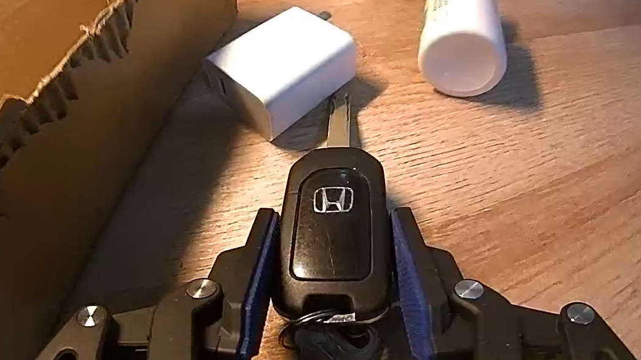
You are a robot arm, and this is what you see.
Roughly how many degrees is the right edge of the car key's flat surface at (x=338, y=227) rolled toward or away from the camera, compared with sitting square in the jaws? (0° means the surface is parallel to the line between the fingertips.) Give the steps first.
Normal (right, down, forward): (-0.10, -0.59, -0.80)
Line between the fingertips: (1.00, 0.01, -0.03)
Result: Toward by 4 degrees

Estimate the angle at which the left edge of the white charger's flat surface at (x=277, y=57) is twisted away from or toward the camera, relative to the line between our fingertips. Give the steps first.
Normal (right, down, forward): (-0.02, -0.52, -0.85)
Line between the fingertips: (1.00, 0.01, -0.03)
Result: 0 degrees

